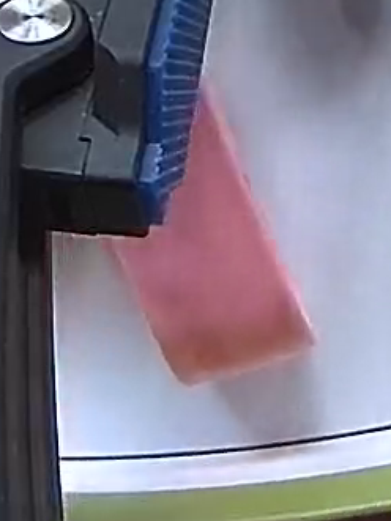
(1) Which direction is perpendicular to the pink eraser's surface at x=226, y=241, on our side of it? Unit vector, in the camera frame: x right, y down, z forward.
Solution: (0.00, 0.18, -0.98)
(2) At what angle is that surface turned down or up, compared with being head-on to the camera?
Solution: 9 degrees down.
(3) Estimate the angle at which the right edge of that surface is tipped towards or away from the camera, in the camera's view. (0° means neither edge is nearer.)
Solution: 2 degrees away from the camera.
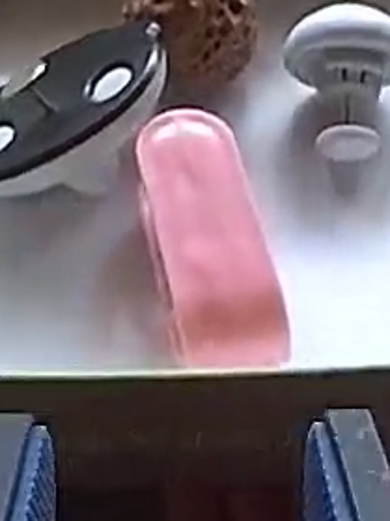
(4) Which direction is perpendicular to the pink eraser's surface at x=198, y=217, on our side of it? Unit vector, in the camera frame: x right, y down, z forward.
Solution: (0.03, -0.52, -0.86)
